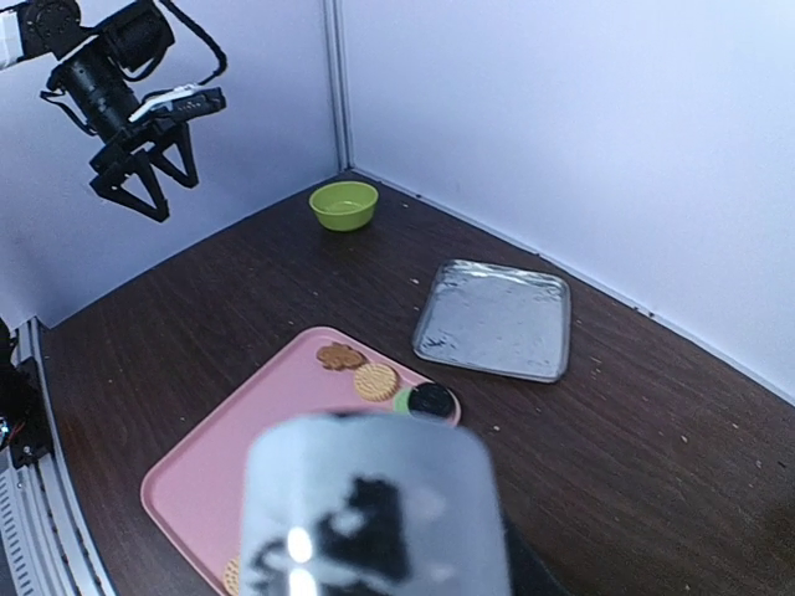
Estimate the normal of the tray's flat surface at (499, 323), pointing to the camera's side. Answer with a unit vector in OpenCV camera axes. [-0.03, -0.74, -0.68]
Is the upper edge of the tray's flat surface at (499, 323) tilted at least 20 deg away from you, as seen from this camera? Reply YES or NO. YES
